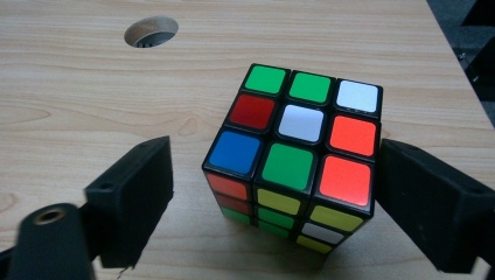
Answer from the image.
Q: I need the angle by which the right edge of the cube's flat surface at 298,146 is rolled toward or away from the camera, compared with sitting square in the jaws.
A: Toward by 4°
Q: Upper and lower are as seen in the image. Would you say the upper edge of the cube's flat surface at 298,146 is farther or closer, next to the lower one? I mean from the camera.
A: Farther
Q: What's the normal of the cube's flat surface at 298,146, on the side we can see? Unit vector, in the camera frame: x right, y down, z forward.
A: (-0.06, -0.55, -0.83)
